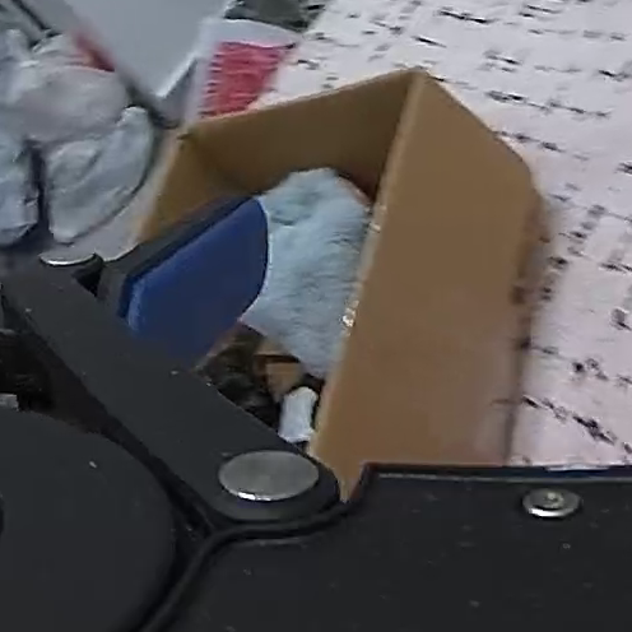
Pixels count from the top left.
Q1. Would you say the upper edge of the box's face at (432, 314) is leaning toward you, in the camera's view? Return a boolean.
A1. false

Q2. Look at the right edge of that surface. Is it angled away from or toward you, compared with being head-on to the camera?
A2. away from me

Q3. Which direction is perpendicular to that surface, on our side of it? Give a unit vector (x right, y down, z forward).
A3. (0.68, -0.09, -0.73)

